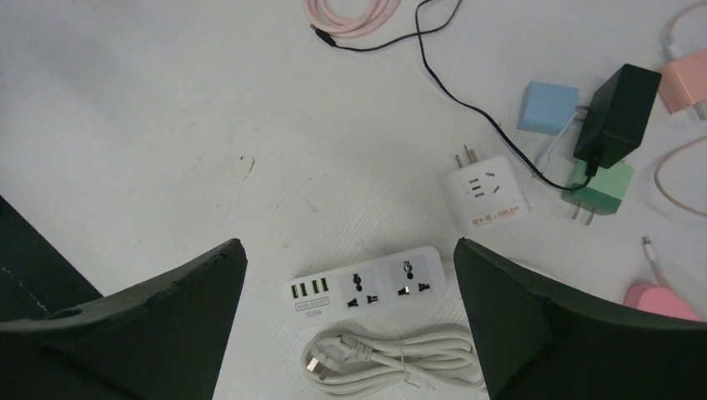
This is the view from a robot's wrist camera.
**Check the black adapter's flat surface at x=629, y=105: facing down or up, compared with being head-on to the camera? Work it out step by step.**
Normal (right, down, forward): (-0.13, -0.28, -0.95)
Result: Up.

